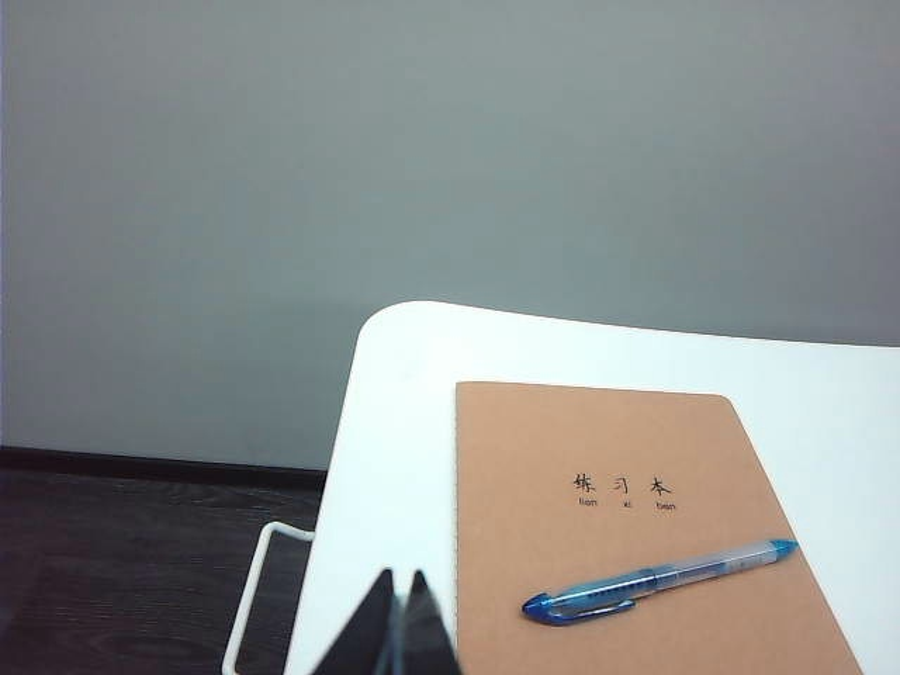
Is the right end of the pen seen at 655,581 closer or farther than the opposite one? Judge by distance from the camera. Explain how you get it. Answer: Ends: right 796,542; left 524,618
Axis, left to right (right, down, forward): [0.95, -0.12, 0.28]
Result: Farther
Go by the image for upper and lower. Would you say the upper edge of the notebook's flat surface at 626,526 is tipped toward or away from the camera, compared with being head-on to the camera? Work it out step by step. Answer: Normal (right, down, forward): [0.07, -0.79, -0.60]
Result: Away
